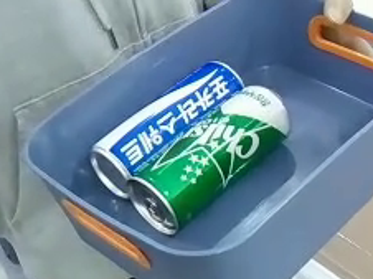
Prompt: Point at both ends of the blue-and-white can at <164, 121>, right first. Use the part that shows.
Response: <233, 69> and <97, 176>

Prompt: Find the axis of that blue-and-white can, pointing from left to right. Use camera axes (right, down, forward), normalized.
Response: [0.69, -0.58, 0.44]

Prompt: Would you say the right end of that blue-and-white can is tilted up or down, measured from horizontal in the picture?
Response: up

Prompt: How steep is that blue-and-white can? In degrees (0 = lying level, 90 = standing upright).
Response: 1°

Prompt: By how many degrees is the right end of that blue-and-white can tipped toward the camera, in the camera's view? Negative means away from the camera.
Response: -26

